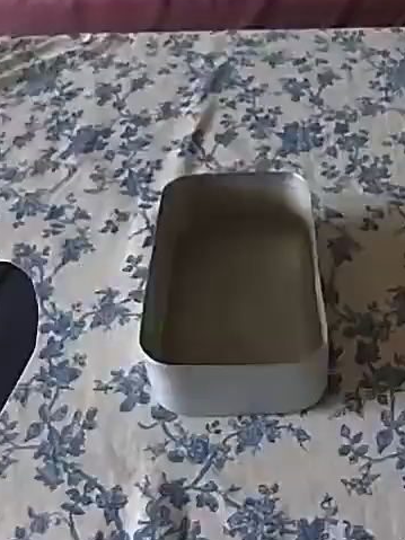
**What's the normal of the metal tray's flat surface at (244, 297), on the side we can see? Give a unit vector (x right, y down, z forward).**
[-0.10, -0.72, -0.69]

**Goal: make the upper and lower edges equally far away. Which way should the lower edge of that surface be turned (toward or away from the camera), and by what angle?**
turn it away from the camera by 44 degrees

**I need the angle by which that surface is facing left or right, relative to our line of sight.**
left by 5 degrees

